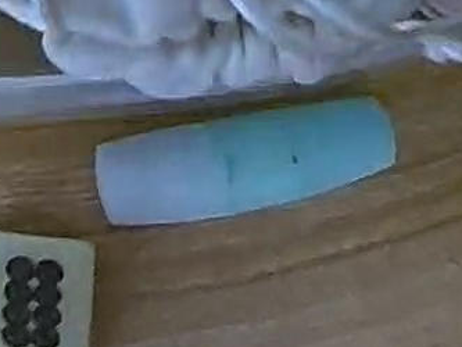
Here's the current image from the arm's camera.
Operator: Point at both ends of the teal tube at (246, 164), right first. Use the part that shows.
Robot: (393, 124) and (97, 193)
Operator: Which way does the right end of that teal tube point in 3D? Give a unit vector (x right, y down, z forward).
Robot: (0.94, -0.23, 0.25)
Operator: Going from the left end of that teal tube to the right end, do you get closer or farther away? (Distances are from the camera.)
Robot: Farther away
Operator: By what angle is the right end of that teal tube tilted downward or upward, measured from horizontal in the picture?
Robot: 13 degrees up
